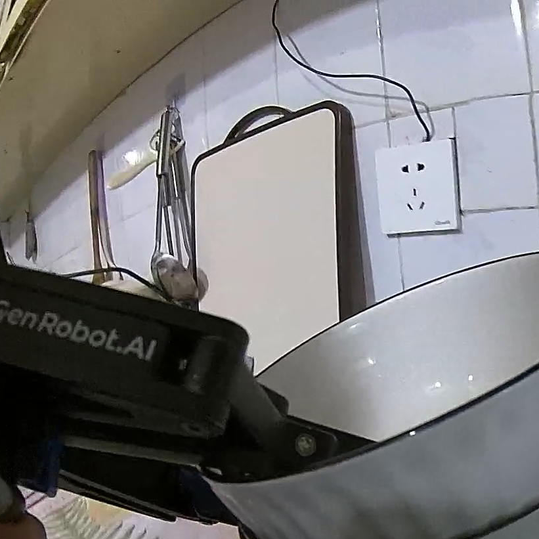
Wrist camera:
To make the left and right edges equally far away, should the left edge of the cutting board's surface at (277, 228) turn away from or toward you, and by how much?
turn it toward me by 48°
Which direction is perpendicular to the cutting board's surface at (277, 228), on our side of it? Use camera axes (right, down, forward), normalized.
(-0.75, 0.03, -0.66)
